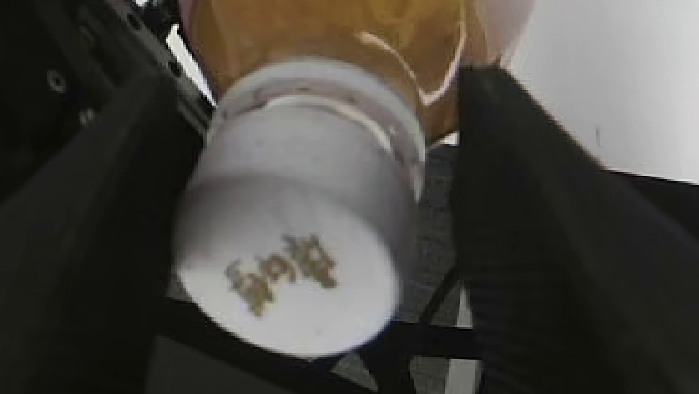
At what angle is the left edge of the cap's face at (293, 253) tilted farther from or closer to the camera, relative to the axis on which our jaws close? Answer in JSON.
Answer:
{"direction": "farther", "degrees": 14}
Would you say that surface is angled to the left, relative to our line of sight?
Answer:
yes
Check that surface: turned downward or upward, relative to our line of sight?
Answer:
down
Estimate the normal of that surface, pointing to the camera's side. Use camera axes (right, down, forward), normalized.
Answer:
x=-0.20, y=0.56, z=-0.80
